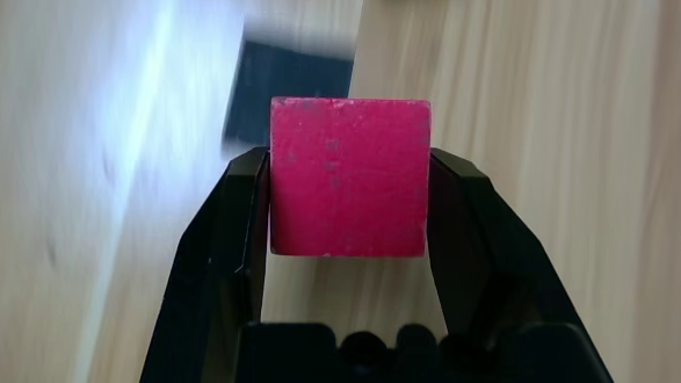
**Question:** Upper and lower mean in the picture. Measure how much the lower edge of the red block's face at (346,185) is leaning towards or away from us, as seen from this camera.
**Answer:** away by 9 degrees

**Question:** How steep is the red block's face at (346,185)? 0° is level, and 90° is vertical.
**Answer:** 14 degrees

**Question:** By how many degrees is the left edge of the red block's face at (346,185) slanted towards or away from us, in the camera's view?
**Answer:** towards by 5 degrees

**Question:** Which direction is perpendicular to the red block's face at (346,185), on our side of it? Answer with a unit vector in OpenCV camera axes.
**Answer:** x=0.07, y=0.17, z=-0.98

